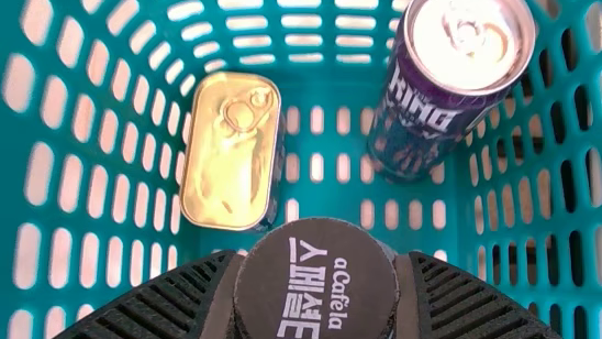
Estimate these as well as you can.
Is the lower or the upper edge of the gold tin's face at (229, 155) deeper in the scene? upper
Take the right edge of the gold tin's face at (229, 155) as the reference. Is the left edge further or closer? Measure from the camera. further
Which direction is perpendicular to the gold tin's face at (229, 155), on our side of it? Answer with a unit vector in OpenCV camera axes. [-0.08, -0.25, -0.97]
